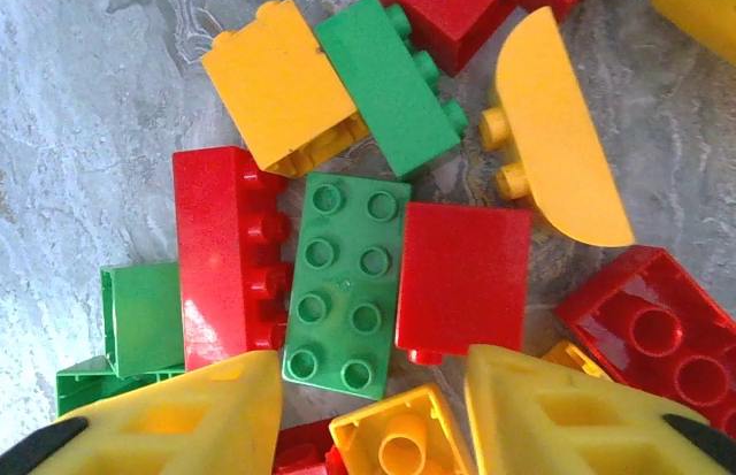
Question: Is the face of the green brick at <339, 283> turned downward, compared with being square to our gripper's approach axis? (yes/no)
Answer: no

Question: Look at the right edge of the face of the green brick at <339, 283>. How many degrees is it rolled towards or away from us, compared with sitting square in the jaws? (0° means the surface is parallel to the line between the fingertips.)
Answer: 6 degrees towards us

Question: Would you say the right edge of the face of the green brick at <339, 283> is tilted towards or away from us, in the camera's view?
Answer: towards us

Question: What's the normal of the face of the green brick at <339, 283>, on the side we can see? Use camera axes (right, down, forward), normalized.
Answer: (-0.11, 0.02, -0.99)

